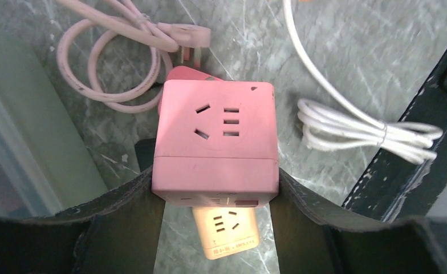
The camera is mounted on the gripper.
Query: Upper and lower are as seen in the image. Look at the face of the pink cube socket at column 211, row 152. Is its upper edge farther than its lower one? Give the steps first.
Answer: Normal (right, down, forward): (-0.04, -0.38, -0.92)
Result: Yes
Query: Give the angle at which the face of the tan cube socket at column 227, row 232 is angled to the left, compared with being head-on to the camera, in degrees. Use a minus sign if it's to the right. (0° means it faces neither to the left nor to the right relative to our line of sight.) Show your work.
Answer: Normal (right, down, forward): (0.13, 0.16, -0.98)
Result: -10
